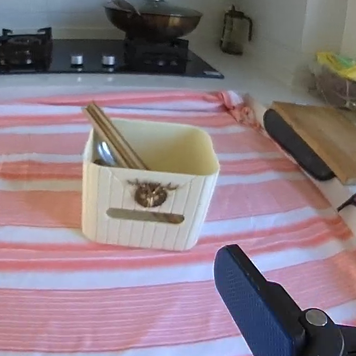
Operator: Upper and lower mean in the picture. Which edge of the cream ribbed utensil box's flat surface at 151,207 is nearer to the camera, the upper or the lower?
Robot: the upper edge
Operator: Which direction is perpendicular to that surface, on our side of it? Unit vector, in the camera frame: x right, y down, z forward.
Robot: x=0.07, y=0.58, z=-0.81
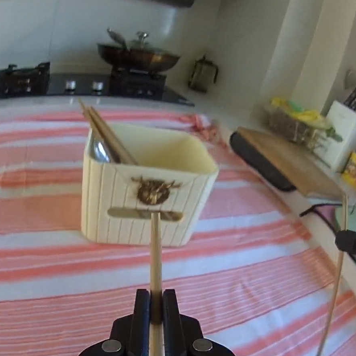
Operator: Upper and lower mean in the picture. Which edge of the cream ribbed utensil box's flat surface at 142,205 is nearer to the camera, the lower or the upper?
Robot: the upper edge
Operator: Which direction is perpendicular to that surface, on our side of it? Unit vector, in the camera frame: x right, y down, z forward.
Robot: x=0.19, y=0.55, z=-0.81
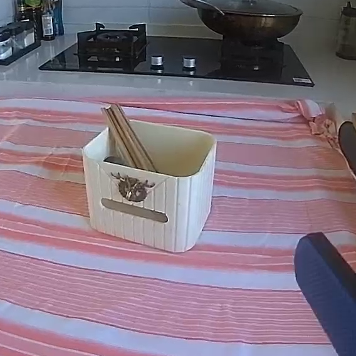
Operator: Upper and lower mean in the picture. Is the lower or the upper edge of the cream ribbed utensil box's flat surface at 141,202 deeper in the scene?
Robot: the lower edge
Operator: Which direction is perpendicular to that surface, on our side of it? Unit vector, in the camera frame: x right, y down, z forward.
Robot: x=-0.31, y=0.52, z=-0.79
